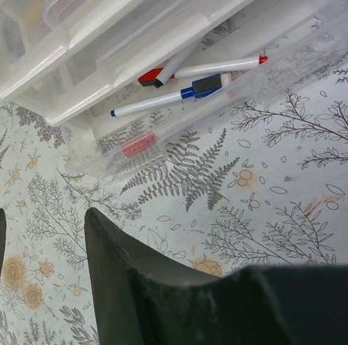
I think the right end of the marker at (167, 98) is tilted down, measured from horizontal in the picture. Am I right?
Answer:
No.
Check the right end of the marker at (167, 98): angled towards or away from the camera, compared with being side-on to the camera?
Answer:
Towards the camera.
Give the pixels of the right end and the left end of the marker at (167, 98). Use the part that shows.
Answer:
(231, 79) and (111, 115)
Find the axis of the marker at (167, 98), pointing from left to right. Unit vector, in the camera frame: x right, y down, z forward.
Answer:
[0.90, -0.11, -0.42]
